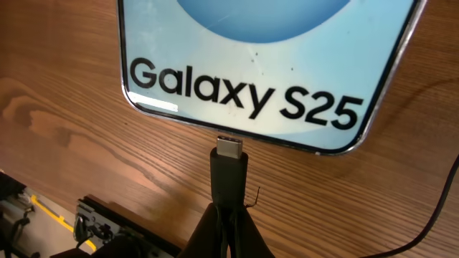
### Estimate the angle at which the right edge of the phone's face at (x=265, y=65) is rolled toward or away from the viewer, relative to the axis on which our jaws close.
12° toward.

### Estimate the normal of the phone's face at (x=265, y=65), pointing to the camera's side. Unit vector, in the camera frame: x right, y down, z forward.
x=-0.20, y=0.30, z=-0.93

